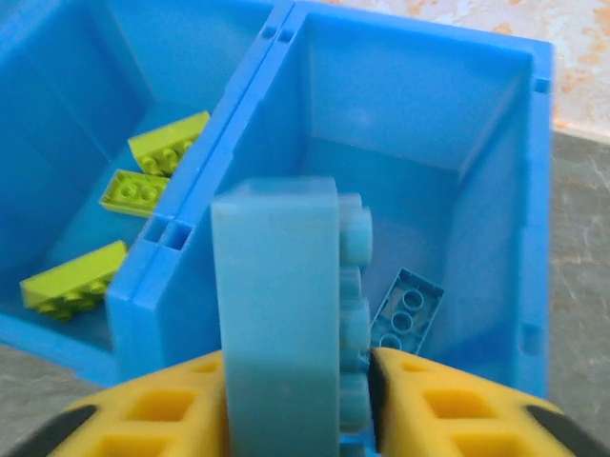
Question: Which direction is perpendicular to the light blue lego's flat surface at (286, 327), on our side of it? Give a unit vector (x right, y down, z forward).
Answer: x=0.02, y=0.24, z=-0.97

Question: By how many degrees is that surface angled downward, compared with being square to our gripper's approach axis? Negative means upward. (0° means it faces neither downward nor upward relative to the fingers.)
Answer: -13

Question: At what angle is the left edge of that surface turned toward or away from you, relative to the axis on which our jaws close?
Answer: 2° toward

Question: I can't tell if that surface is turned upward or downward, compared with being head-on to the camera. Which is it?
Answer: down

